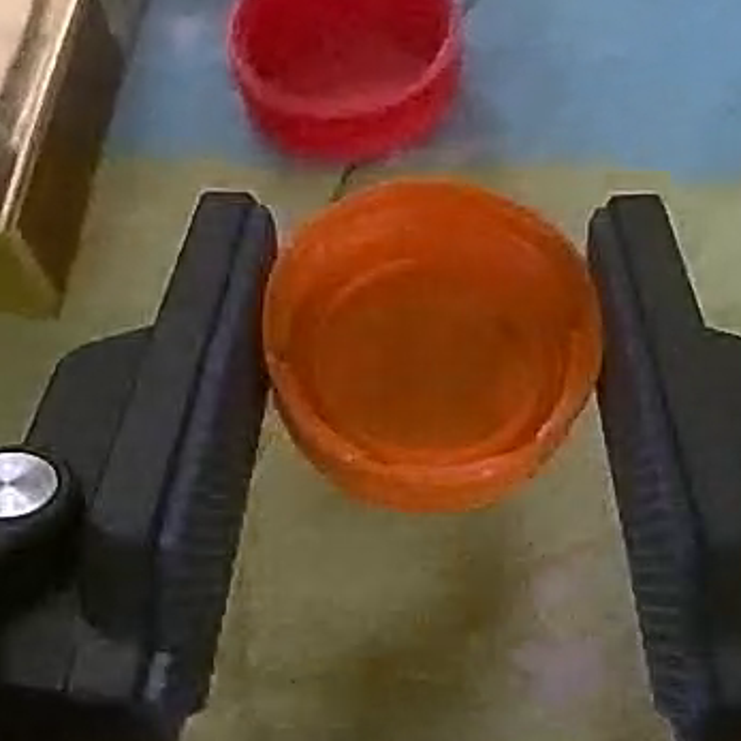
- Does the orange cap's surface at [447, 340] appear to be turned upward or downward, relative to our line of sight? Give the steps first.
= Normal (right, down, forward): x=-0.14, y=-0.13, z=-0.98
Result: upward
